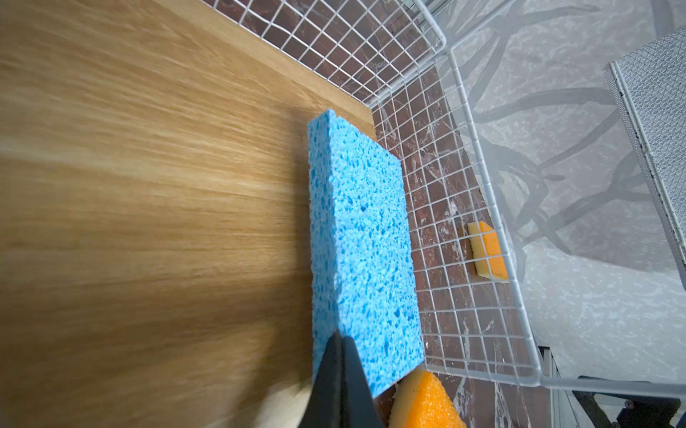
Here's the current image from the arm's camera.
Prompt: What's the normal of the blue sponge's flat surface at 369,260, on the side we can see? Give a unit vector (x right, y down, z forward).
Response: [0.74, -0.20, -0.64]

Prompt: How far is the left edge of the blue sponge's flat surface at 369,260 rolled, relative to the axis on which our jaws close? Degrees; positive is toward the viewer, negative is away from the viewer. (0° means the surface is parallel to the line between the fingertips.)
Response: 47

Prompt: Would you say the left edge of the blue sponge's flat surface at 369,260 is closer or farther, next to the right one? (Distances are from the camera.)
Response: Closer

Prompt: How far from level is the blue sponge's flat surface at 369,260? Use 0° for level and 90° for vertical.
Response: 6°

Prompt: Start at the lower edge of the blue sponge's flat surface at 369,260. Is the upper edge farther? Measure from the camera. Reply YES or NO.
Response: YES

